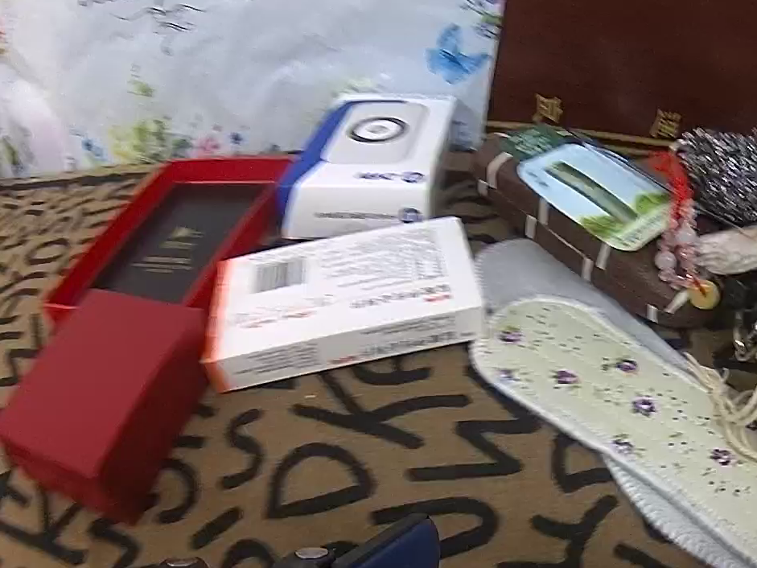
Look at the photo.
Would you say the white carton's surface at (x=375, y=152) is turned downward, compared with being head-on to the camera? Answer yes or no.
no

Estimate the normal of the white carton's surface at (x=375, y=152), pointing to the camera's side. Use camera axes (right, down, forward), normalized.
x=-0.09, y=-0.76, z=-0.64

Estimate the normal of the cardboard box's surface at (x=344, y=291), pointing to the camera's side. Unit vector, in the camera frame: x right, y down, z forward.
x=-0.14, y=-0.77, z=-0.62

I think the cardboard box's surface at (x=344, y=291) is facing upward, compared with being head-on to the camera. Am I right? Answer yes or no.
yes

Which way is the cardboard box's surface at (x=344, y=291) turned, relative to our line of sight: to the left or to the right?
to the left

